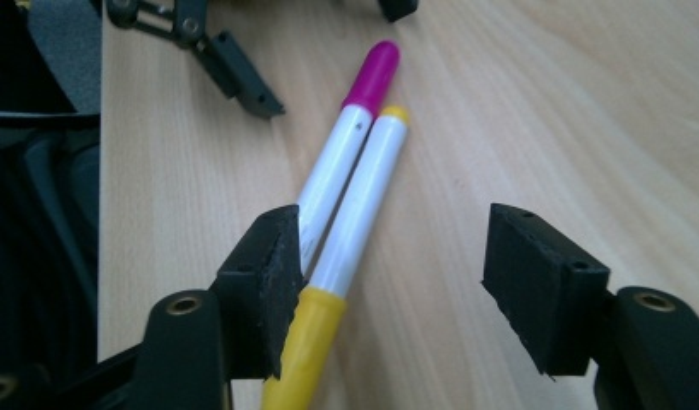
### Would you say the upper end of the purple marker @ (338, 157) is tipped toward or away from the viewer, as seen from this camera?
away

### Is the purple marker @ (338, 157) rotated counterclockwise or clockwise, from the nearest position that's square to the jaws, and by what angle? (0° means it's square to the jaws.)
24° CW

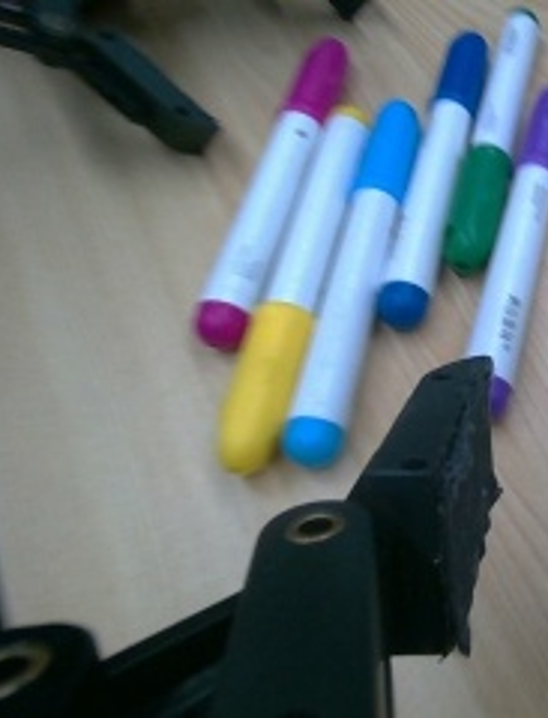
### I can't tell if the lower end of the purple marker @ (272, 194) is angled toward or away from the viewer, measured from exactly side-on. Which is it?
toward

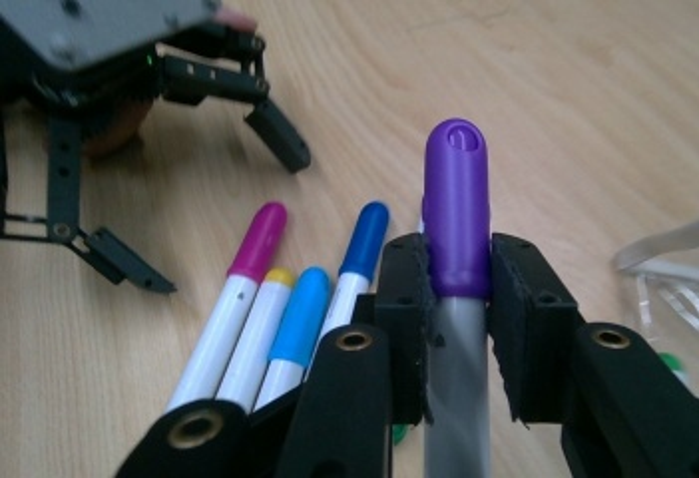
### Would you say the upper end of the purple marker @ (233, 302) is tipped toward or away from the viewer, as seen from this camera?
away

